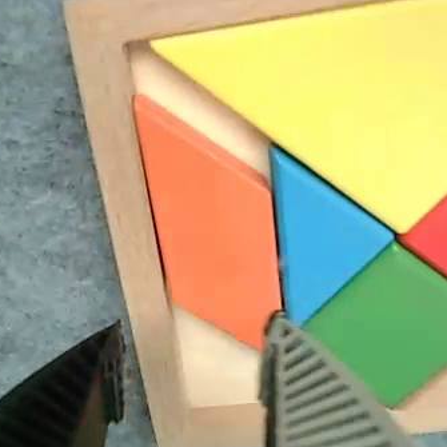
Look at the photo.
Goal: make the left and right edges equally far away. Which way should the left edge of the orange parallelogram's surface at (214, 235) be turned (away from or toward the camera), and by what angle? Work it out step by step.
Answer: Normal (right, down, forward): [0.03, 0.45, -0.89]
Result: Turn it 1 degree away from the camera.
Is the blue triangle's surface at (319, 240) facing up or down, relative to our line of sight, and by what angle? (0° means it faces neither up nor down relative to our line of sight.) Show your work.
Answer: Normal (right, down, forward): [0.04, 0.43, -0.90]
Result: 28 degrees down.
